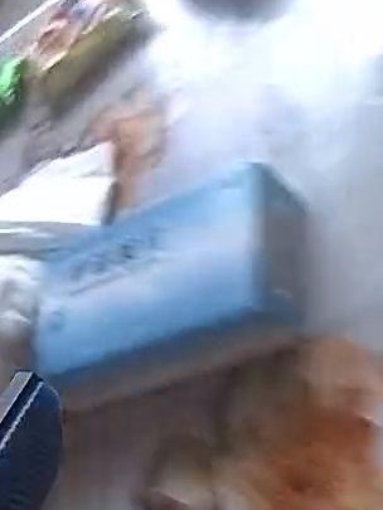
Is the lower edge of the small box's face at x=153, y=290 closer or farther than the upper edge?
closer

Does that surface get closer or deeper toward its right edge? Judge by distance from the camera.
closer

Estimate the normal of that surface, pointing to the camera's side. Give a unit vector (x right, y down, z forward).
[-0.61, -0.42, -0.67]

